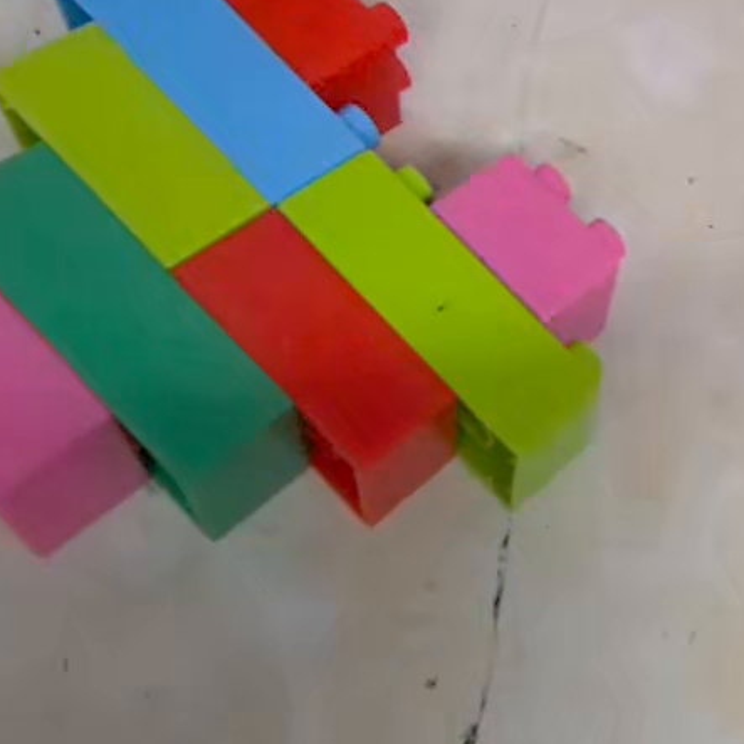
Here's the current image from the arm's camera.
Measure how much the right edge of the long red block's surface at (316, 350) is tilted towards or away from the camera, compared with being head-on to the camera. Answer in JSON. {"direction": "towards", "degrees": 6}
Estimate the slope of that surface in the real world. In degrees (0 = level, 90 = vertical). 0°
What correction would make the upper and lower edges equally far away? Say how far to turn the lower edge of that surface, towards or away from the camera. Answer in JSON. {"turn": "away", "degrees": 23}
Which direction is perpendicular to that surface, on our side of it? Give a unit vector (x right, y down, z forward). x=-0.06, y=-0.38, z=-0.92
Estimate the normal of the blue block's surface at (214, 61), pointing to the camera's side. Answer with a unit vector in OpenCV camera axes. x=-0.07, y=-0.37, z=-0.92
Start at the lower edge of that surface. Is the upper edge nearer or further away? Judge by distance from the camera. further away
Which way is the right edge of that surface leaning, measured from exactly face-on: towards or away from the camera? towards
